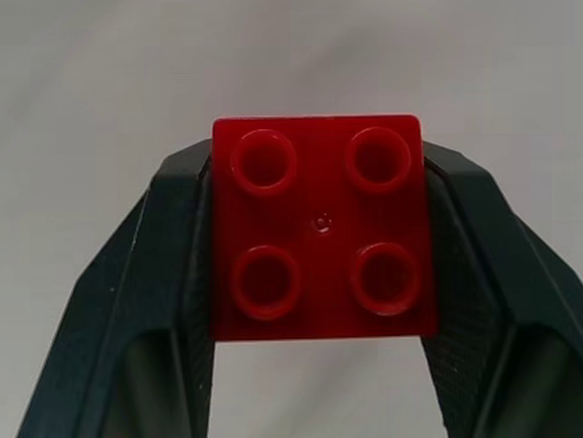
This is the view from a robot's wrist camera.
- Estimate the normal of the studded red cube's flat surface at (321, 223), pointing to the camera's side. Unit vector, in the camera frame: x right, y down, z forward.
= x=0.00, y=0.00, z=-1.00
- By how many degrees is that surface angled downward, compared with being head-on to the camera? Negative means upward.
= 0
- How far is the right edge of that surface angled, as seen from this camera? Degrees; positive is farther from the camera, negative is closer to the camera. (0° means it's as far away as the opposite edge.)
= 3
